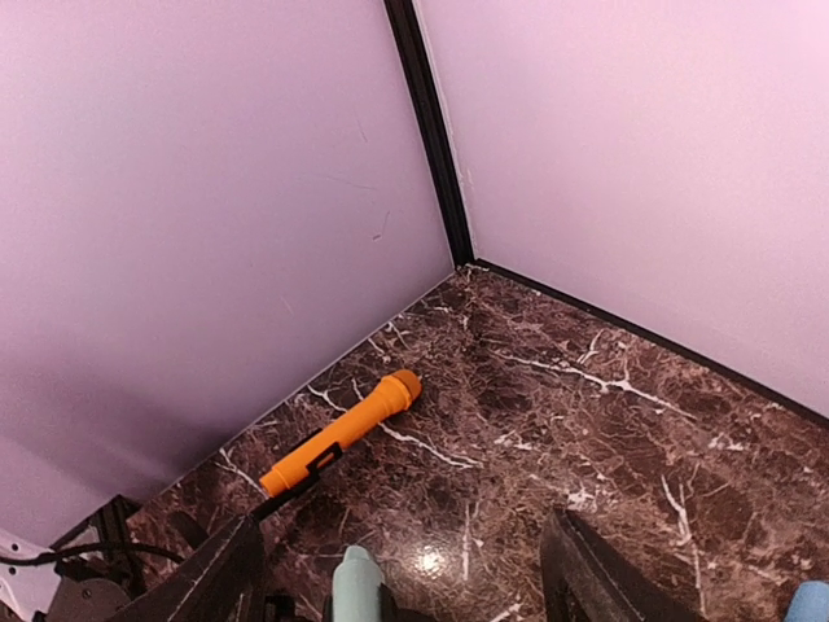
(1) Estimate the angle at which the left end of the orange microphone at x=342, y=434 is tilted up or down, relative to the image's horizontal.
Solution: 37 deg down.
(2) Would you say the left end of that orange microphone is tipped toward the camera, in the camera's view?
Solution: Yes.
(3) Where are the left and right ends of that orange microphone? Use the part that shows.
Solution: x=266, y=490 and x=417, y=376
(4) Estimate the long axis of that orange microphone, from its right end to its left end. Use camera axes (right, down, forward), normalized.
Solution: [-0.67, 0.44, -0.60]
